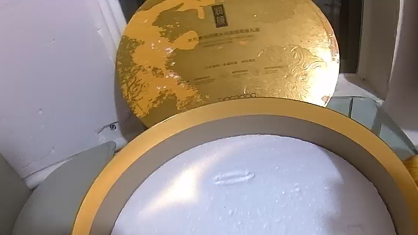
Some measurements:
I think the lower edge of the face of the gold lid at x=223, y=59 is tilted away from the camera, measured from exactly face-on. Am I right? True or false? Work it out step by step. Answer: Normal (right, down, forward): [-0.10, -0.13, -0.99]
Result: false
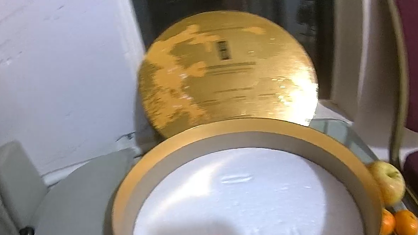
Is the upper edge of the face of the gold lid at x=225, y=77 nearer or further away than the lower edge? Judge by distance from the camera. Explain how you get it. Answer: Normal (right, down, forward): [-0.03, -0.22, -0.97]
Result: further away
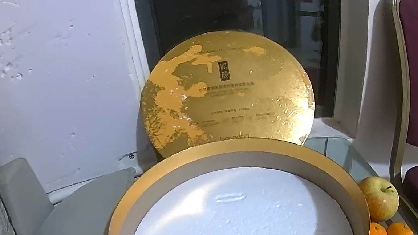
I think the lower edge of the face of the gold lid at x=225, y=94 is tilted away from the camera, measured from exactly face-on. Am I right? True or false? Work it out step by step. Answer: Normal (right, down, forward): [-0.07, -0.29, -0.95]
Result: false
